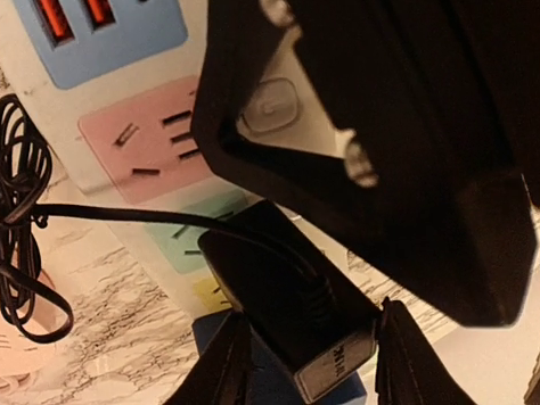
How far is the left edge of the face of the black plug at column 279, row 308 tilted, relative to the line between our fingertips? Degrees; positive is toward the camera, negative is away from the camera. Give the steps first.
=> Normal (right, down, forward): (-0.18, -0.61, -0.77)
Line between the fingertips: (1.00, 0.00, -0.08)
Result: -6
